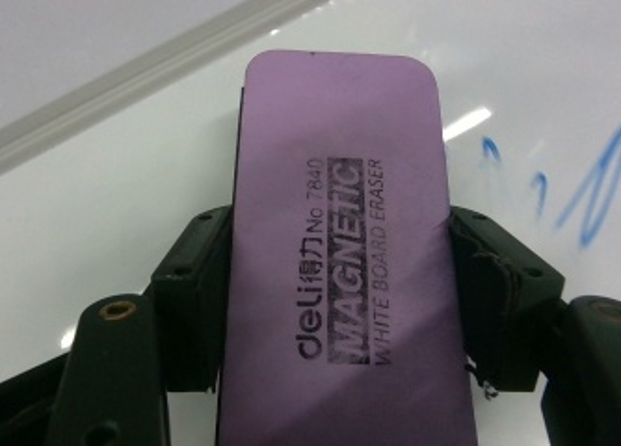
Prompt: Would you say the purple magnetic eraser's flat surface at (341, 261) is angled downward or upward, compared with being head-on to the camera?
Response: up

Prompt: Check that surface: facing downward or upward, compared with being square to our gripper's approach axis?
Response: up

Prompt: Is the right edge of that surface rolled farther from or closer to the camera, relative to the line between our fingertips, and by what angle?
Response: 2 deg farther

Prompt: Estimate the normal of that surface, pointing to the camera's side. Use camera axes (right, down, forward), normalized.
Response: x=0.06, y=-0.31, z=-0.95

